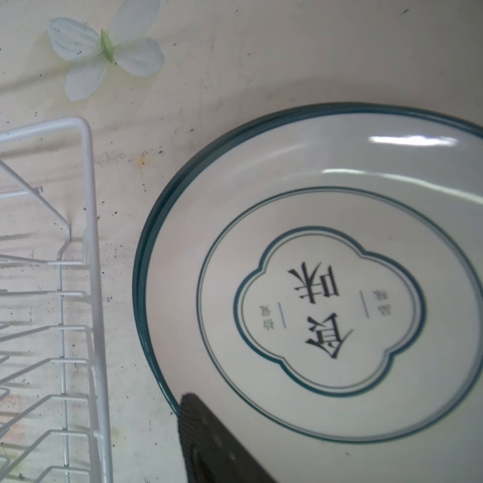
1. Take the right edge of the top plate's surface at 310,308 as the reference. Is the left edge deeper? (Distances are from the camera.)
No
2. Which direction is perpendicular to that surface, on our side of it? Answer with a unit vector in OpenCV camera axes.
x=0.19, y=-0.11, z=-0.97
